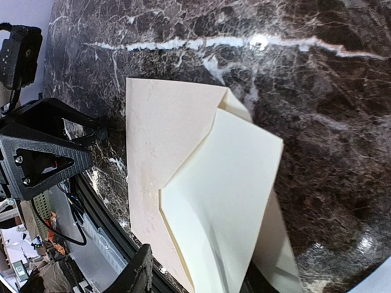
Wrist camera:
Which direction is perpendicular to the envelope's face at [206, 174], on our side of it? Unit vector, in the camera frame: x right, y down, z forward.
x=-0.62, y=0.18, z=-0.76
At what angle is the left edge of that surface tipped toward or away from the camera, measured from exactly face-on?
37° away from the camera
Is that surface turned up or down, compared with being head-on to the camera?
Down
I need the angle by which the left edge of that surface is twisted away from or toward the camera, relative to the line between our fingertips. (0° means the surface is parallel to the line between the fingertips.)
40° away from the camera
